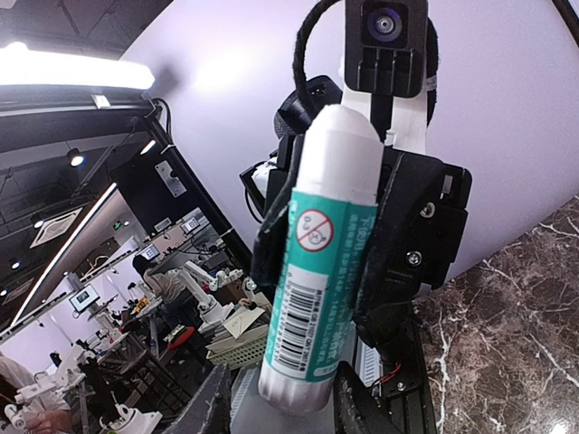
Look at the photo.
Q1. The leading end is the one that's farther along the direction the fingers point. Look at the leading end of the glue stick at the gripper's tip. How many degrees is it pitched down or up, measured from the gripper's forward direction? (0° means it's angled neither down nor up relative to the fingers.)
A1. Up by 72°.

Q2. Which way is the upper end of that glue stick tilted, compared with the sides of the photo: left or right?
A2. Right.

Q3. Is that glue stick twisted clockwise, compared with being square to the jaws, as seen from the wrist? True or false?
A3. True.

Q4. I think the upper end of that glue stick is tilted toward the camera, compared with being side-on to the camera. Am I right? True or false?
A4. True.

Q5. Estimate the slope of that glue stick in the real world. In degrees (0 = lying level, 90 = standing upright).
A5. 47°.

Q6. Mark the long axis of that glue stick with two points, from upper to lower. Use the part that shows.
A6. (347, 106) and (290, 412)

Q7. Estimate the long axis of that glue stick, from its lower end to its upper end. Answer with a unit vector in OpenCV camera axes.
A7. [0.15, -0.98, -0.13]

